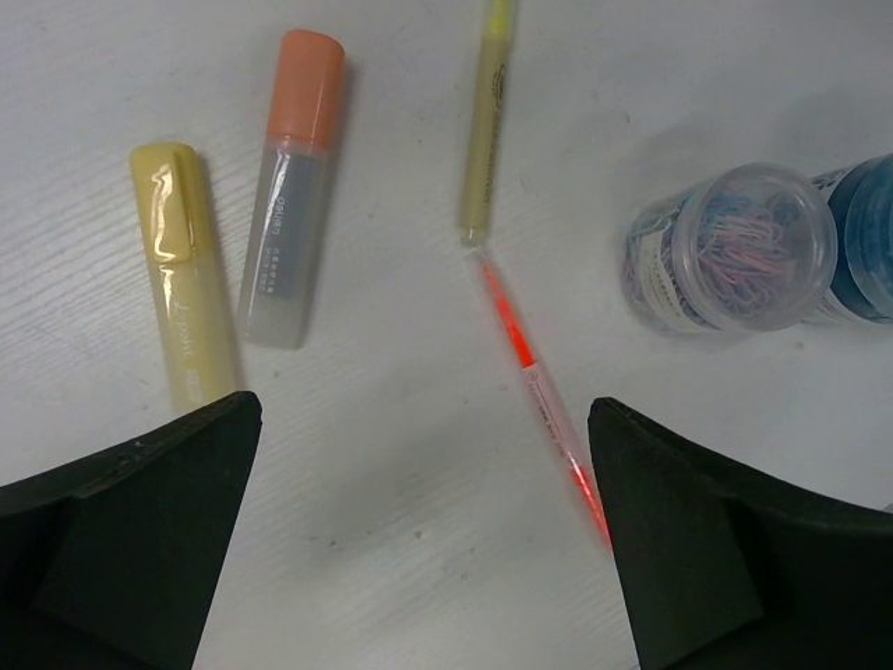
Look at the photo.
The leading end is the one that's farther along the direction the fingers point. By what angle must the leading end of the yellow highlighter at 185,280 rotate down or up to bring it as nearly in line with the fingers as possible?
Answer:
turn it down by 47 deg
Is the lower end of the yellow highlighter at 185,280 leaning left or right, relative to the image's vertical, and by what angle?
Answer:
right by 11 deg
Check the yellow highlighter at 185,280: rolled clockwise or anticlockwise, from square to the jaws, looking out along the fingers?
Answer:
anticlockwise
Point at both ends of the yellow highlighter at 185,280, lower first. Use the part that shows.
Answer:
209,407 and 160,144
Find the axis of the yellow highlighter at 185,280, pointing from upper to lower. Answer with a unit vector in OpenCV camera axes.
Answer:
[0.13, 0.98, 0.12]
